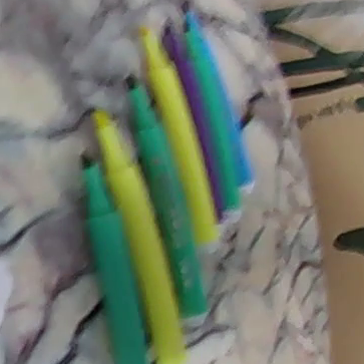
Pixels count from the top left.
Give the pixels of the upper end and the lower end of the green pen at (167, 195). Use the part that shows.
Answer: (129, 76) and (194, 318)
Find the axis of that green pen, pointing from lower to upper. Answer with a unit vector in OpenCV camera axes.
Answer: [-0.24, -0.97, -0.06]
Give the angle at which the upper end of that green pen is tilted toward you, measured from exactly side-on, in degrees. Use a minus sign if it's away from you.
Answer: 5
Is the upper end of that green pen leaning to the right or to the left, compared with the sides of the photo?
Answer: Left
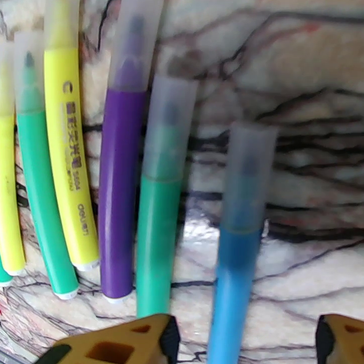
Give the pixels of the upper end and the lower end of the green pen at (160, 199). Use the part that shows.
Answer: (176, 77) and (152, 319)
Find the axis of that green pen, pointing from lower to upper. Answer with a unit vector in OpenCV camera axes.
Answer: [0.13, -0.92, -0.36]
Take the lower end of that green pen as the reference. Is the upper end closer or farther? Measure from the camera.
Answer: Closer
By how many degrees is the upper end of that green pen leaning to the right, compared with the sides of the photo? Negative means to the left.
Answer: 6
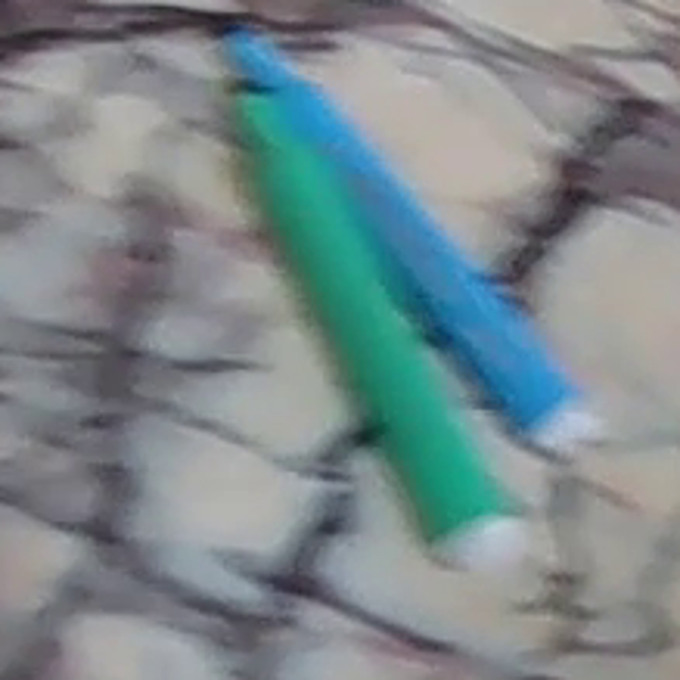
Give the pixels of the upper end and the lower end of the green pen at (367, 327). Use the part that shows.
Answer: (242, 83) and (494, 572)
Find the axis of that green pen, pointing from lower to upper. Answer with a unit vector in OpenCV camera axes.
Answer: [-0.43, -0.82, 0.37]
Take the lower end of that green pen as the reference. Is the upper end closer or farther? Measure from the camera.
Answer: Farther
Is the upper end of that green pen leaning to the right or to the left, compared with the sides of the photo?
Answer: Left
